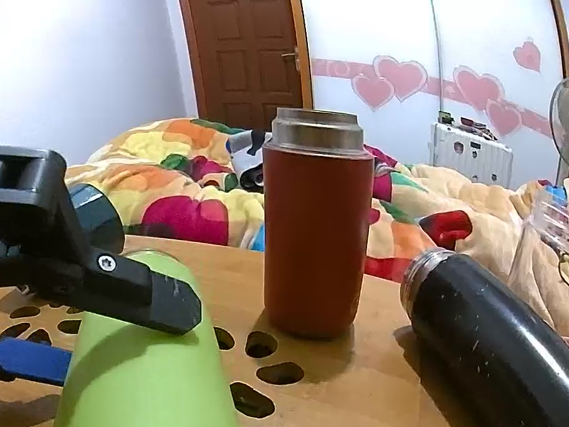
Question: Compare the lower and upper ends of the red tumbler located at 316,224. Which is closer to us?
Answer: upper

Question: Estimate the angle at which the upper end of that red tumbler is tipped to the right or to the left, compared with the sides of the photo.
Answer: 2 degrees right

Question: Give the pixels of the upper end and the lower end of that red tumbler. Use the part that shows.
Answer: 315,109 and 306,339

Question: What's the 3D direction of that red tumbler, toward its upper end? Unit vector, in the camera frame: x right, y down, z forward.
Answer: [0.03, -0.96, -0.28]

